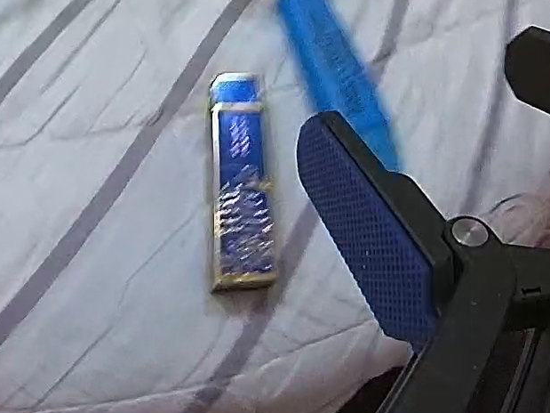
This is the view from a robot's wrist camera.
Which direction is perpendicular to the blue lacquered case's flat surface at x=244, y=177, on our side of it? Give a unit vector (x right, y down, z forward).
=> [0.24, -0.29, -0.93]
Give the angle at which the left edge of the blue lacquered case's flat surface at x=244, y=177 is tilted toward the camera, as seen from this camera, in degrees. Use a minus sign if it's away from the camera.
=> 11
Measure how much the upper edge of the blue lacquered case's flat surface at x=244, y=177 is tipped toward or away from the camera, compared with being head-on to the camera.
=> away by 20 deg
